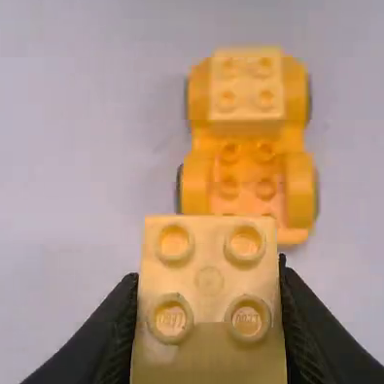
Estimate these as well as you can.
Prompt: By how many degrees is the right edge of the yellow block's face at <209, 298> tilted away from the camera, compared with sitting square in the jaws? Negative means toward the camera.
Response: 0

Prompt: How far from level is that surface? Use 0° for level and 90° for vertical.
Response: 6°

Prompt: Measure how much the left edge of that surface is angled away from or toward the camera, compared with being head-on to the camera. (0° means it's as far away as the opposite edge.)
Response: 1° away from the camera

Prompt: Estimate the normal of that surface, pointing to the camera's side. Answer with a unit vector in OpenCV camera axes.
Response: [-0.05, -0.35, -0.93]

